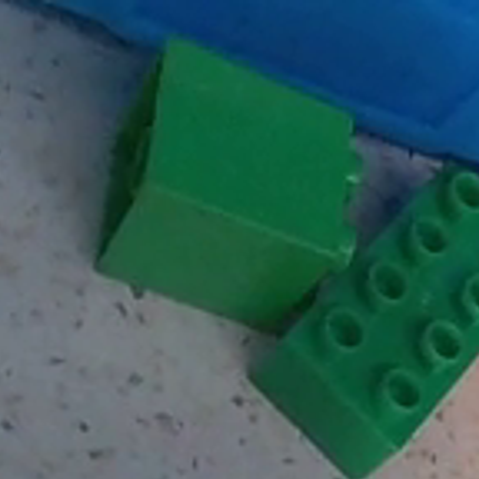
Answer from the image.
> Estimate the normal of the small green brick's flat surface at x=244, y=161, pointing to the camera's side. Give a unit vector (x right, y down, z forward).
(0.38, -0.46, -0.80)
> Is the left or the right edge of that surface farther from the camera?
right
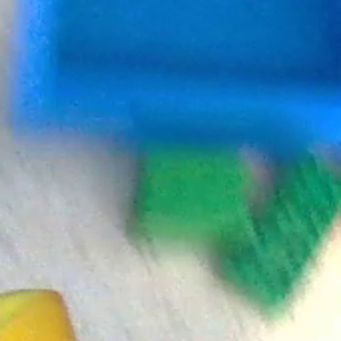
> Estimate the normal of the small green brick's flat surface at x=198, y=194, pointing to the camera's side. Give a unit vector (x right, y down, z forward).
(0.14, -0.30, -0.94)
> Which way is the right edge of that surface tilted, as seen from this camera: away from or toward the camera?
away
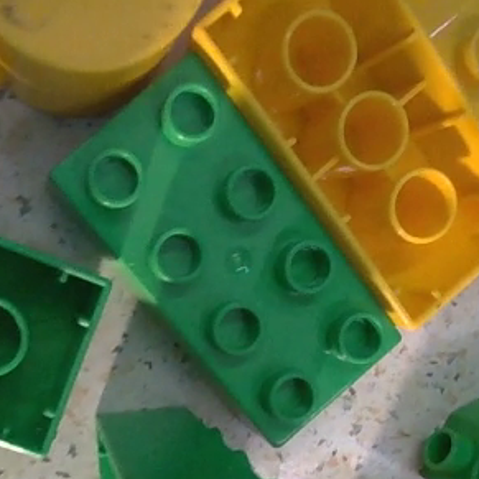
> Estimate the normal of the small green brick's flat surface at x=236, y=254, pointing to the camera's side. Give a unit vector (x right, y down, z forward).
(0.29, 0.01, -0.96)
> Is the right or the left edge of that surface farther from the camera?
right
